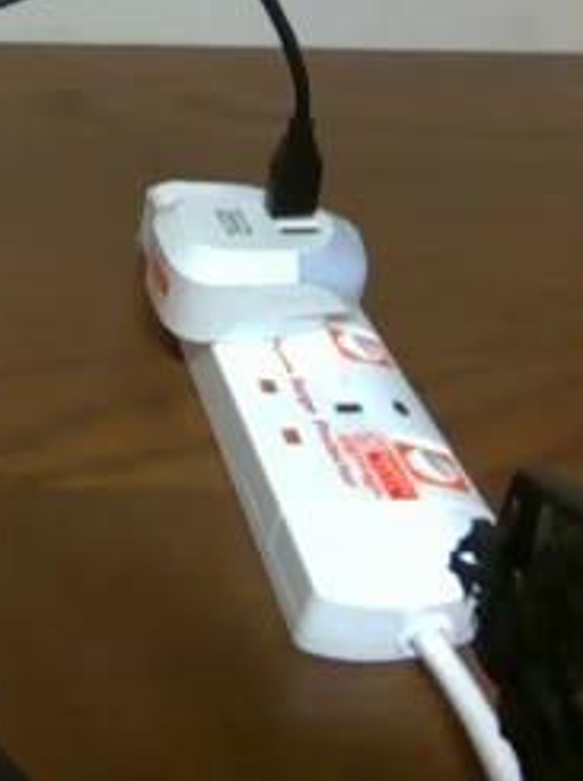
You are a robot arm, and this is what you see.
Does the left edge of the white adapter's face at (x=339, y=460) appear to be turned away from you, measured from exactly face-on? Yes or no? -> No
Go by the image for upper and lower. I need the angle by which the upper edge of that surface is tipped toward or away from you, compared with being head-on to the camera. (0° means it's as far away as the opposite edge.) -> 47 degrees away
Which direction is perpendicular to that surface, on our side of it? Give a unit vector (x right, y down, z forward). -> x=0.19, y=-0.76, z=-0.62
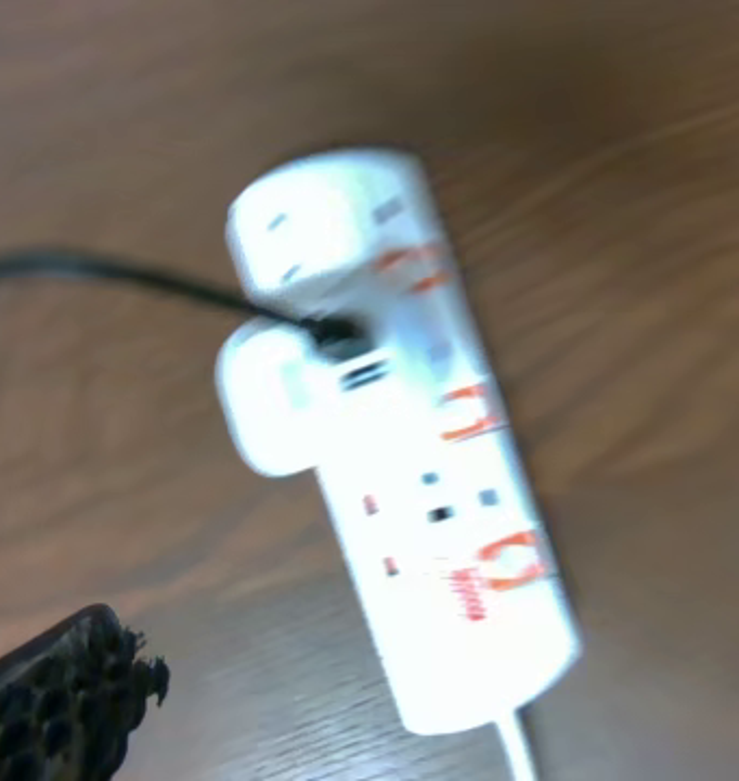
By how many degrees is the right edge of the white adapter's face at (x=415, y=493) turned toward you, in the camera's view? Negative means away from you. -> 4
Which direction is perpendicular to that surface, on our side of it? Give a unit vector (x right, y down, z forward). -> x=-0.13, y=-0.04, z=-0.99
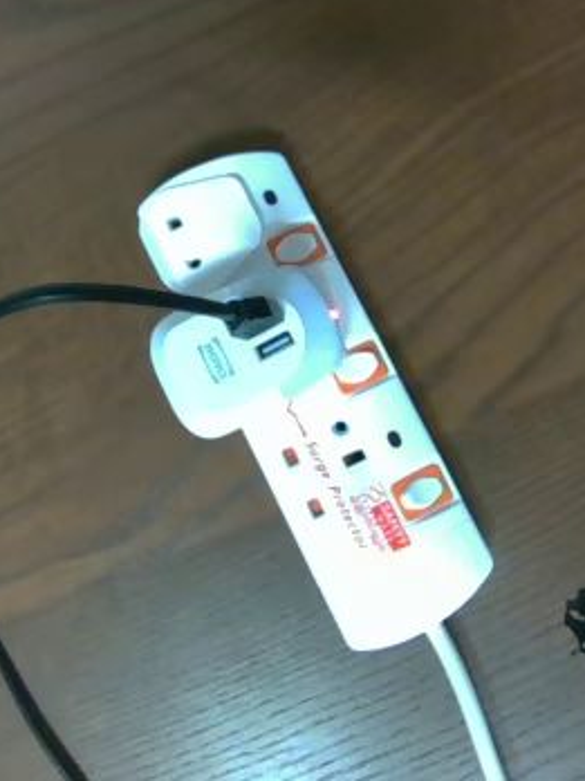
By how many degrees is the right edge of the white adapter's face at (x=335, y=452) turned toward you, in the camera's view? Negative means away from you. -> 1
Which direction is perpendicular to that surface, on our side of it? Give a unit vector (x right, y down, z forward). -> x=-0.07, y=0.03, z=-1.00
